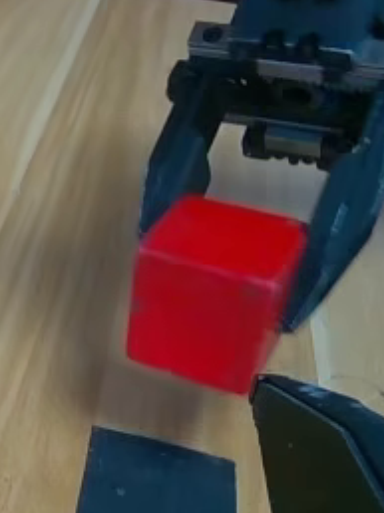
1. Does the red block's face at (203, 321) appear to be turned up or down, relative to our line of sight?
down
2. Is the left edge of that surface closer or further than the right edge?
further
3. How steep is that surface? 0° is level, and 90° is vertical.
89°
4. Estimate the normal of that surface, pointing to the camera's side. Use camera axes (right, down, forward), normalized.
[-0.31, 0.41, -0.86]
